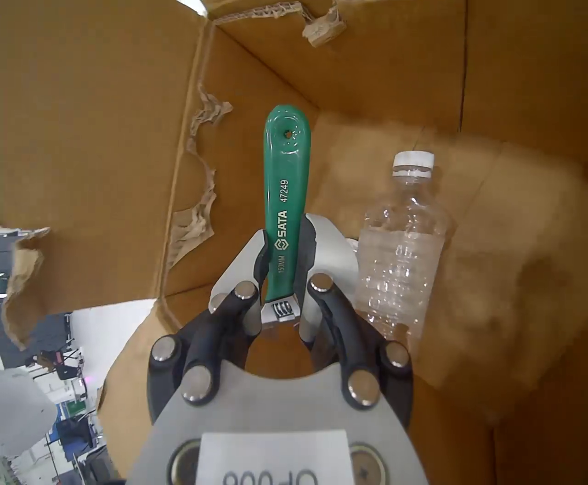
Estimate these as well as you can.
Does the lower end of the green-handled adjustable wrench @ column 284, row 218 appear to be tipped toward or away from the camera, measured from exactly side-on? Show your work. Ends: lower column 277, row 326; upper column 290, row 105
Axis, upper to lower (right, down, forward): [-0.07, 0.87, 0.49]
Result: Away.
